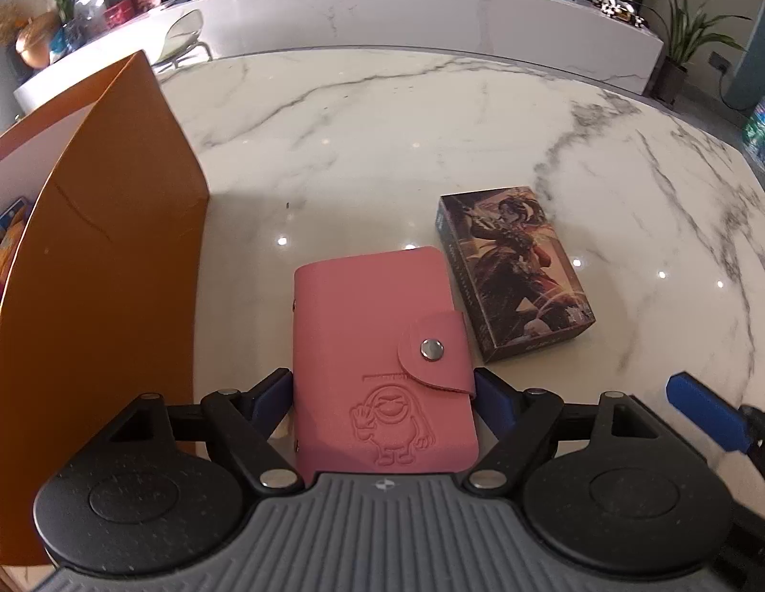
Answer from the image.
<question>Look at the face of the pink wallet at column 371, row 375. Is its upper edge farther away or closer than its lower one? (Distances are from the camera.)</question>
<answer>farther away</answer>
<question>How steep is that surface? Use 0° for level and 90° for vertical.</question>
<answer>5°</answer>
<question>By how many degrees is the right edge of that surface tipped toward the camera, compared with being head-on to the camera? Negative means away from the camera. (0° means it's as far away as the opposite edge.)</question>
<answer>7</answer>
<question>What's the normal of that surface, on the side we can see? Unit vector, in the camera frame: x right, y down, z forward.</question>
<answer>[-0.09, -0.43, -0.90]</answer>
